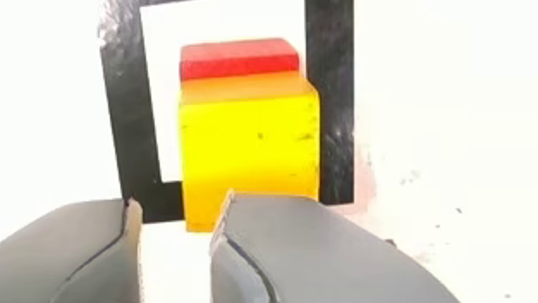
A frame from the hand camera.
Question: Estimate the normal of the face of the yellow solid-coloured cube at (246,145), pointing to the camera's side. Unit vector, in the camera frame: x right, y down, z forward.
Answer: (0.08, 0.14, -0.99)

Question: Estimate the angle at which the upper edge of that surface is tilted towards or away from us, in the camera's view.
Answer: Towards by 8°.

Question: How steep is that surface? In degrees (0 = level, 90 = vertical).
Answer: 8°.

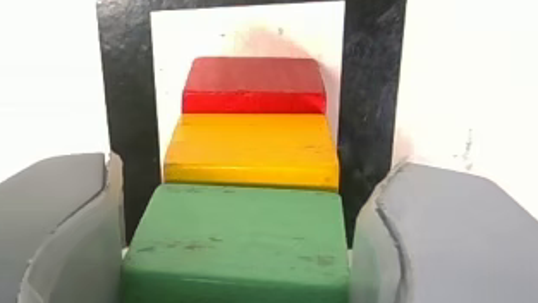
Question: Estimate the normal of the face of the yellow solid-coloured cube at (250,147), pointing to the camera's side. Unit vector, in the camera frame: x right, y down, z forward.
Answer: (0.04, -0.93, -0.36)

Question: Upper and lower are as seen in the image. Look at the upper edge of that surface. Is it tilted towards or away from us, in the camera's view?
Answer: Away.

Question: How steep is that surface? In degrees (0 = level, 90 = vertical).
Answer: 90°.

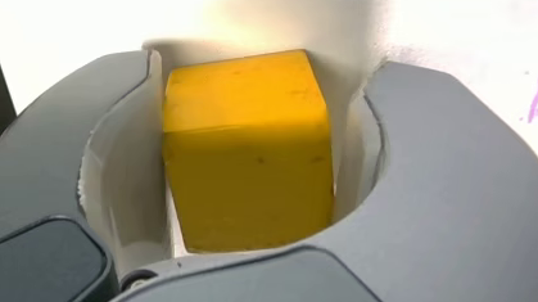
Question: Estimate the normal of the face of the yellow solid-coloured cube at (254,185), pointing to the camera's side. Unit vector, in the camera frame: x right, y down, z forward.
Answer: (0.08, 0.52, -0.85)

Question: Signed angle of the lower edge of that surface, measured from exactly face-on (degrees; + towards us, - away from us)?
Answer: -35

